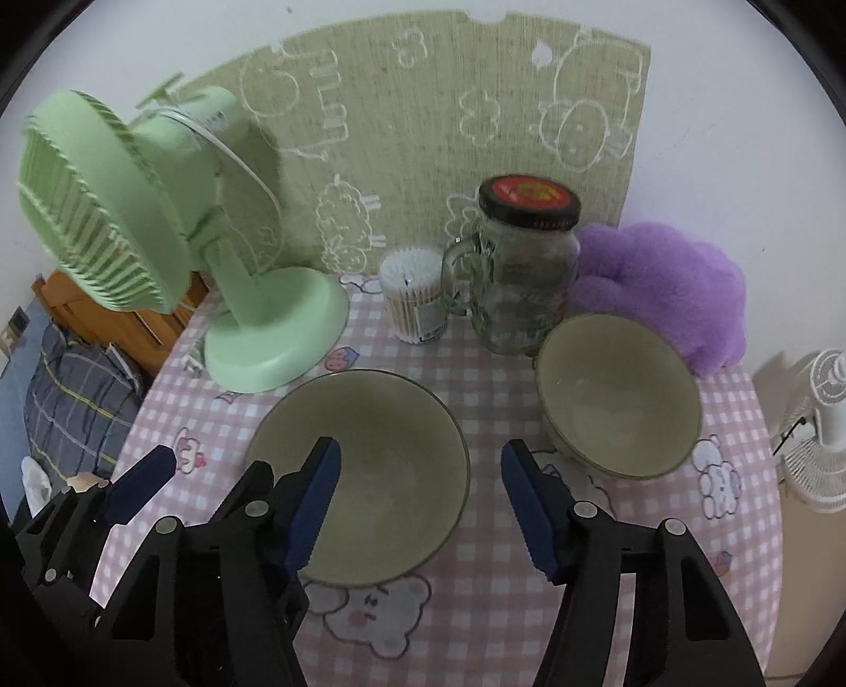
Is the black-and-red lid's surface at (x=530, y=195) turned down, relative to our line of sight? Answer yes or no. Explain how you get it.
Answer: Normal (right, down, forward): x=-0.08, y=-0.61, z=-0.79
Result: No
